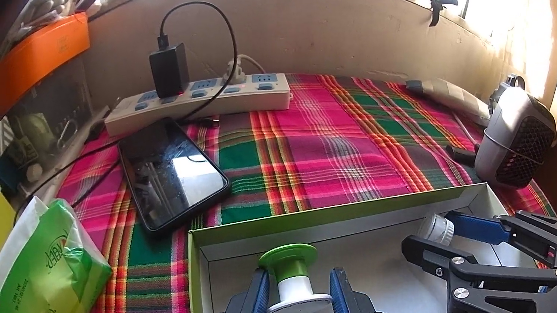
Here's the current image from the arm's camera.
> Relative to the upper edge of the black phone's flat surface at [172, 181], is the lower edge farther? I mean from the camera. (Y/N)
N
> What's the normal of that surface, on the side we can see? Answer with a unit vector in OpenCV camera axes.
x=0.03, y=-0.77, z=-0.63
